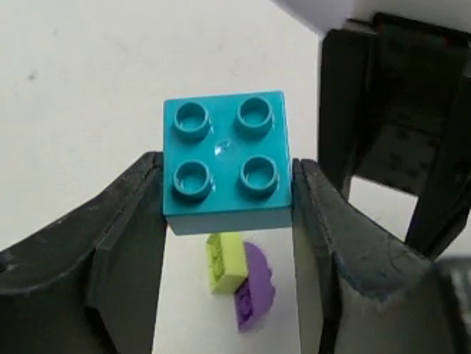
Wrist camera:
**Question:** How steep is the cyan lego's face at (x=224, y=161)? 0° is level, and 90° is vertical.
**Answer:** 32 degrees

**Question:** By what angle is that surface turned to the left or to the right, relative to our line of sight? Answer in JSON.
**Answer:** {"direction": "left", "degrees": 6}

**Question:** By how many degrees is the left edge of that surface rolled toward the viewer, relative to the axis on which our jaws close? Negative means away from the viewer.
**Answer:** -3

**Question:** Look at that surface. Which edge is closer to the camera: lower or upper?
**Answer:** Lower

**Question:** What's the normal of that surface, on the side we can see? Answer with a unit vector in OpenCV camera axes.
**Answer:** (-0.08, -0.37, -0.93)

